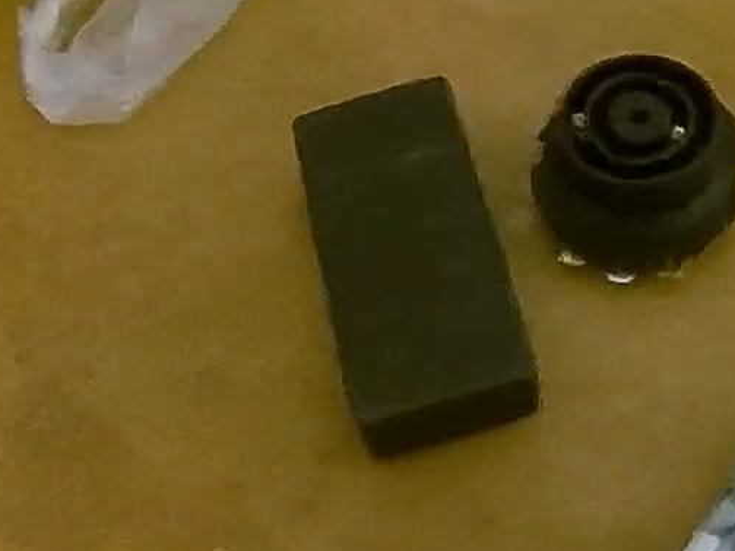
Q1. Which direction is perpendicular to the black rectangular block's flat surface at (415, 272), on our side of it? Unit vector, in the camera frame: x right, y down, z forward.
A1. x=-0.26, y=-0.48, z=-0.84

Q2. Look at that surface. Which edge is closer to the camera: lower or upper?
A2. Lower.

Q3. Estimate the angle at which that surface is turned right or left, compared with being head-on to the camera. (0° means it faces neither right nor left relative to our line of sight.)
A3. Left by 14 degrees.

